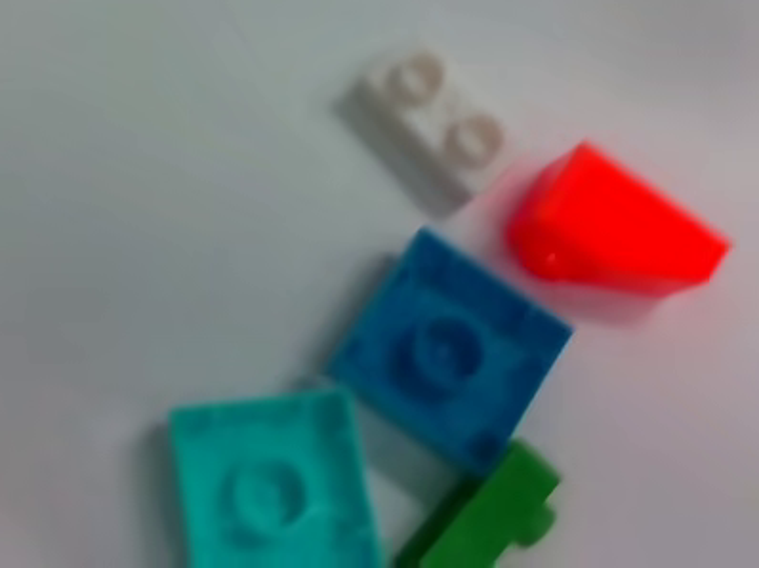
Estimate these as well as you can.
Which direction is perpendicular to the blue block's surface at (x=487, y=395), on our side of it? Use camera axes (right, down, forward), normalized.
[0.21, -0.25, -0.95]
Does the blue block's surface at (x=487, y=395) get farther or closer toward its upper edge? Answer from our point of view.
farther
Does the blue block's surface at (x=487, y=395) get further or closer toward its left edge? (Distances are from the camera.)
closer
